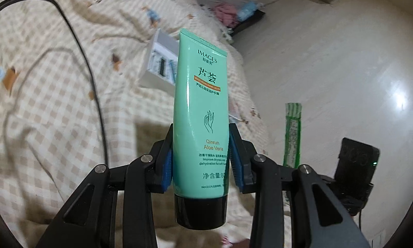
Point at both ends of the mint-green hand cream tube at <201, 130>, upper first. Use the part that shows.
<202, 28> and <200, 229>
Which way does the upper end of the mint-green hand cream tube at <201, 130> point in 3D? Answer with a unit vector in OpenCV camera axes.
[0.00, -0.97, 0.22]
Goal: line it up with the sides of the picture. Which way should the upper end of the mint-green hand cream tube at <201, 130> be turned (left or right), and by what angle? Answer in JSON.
{"turn": "left", "degrees": 1}
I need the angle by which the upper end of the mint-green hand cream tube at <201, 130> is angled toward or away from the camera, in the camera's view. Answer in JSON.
{"direction": "away", "degrees": 17}
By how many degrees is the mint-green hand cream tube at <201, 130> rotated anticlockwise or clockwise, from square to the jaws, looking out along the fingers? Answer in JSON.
{"direction": "clockwise", "degrees": 1}
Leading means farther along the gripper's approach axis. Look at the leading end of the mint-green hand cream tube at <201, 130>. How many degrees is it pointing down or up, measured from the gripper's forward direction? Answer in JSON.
{"direction": "up", "degrees": 49}
